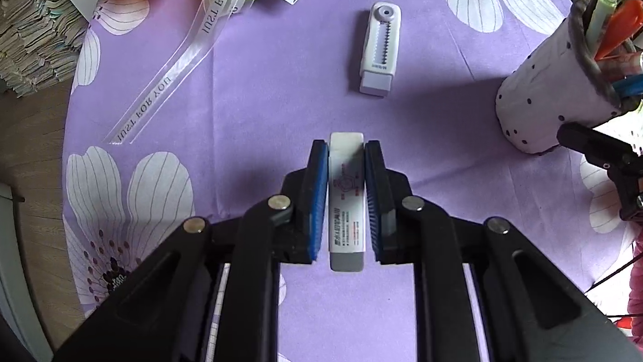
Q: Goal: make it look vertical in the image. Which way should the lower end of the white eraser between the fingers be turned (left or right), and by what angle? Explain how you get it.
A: Ends: lower <345, 271>; upper <347, 132>
Result: turn it right by 1 degree
